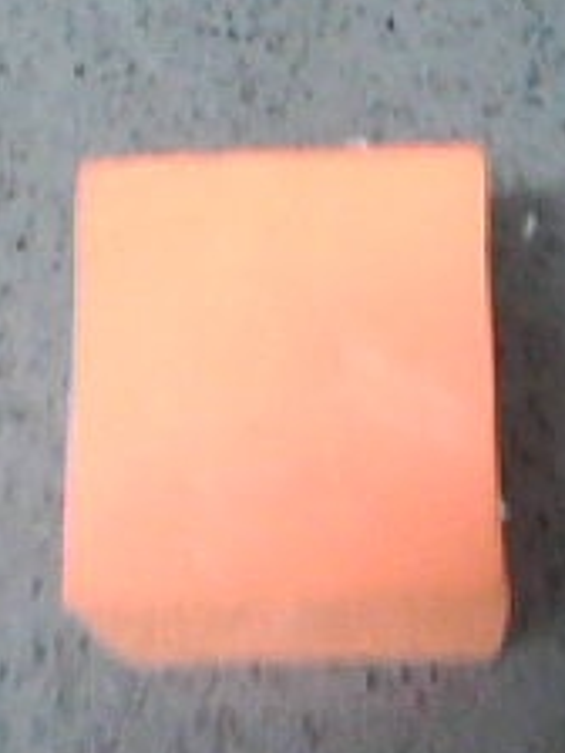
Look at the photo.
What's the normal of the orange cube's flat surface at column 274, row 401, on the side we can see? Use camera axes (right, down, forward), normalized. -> x=-0.07, y=-0.30, z=-0.95
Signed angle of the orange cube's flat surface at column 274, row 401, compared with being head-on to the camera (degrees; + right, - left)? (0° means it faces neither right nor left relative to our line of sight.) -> -4
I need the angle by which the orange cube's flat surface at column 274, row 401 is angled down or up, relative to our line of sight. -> 17 degrees up
